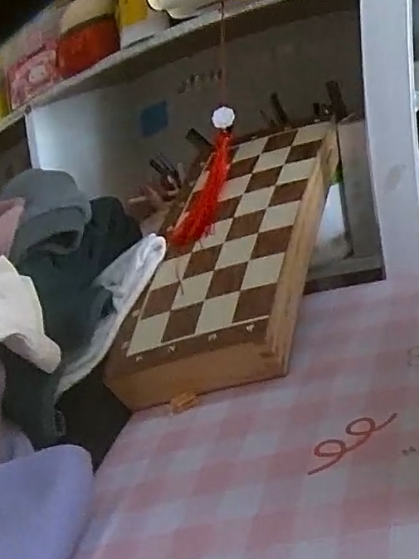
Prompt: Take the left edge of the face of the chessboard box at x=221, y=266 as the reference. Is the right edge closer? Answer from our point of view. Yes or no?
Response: yes

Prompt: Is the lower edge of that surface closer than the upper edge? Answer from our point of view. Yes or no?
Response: yes

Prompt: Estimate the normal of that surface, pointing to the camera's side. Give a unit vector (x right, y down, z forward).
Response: (-0.44, -0.68, -0.59)

